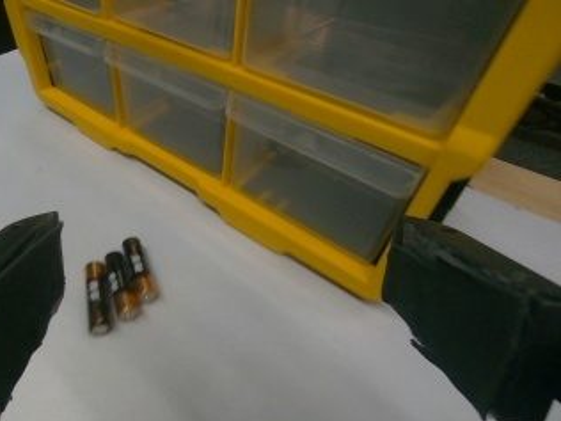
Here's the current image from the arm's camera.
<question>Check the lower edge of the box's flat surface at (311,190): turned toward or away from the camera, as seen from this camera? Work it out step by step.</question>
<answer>Normal (right, down, forward): [-0.55, 0.54, -0.64]
Result: Away</answer>
